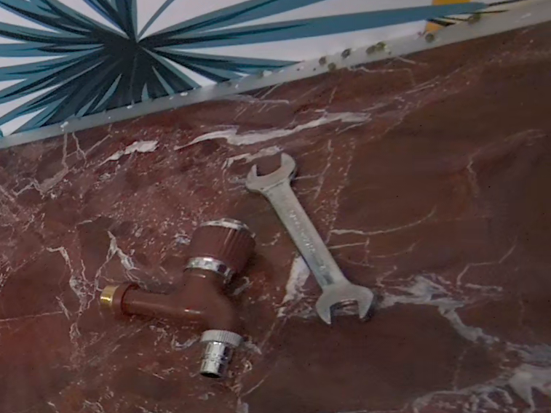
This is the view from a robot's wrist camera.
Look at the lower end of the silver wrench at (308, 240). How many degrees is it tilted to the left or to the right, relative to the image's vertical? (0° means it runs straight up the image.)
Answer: Right by 30 deg.
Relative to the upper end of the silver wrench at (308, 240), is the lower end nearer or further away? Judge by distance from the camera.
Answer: Nearer.
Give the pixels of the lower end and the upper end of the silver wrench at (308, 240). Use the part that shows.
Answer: (355, 323) and (262, 161)
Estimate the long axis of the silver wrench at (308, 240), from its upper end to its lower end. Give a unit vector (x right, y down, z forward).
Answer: x=0.36, y=0.66, z=-0.66
